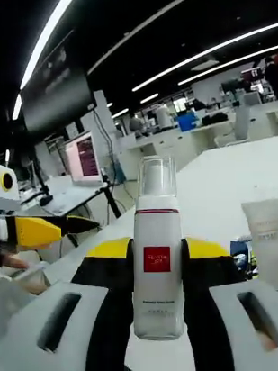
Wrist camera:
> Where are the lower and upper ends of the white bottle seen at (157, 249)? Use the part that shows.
(160, 339) and (156, 156)
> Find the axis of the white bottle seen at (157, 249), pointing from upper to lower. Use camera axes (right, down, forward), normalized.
(-0.03, 0.91, -0.42)
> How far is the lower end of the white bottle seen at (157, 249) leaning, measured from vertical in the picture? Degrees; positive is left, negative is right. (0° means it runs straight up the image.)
-1
